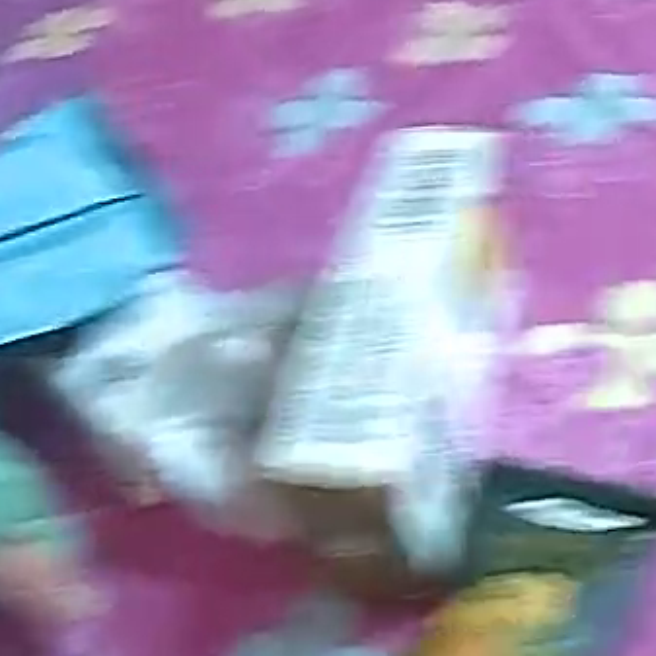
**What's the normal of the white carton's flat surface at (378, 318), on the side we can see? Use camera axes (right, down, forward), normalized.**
x=-0.24, y=-0.65, z=-0.72

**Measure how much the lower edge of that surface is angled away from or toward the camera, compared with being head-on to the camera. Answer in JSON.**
{"direction": "toward", "degrees": 42}

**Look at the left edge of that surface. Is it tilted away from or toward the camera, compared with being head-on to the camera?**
away

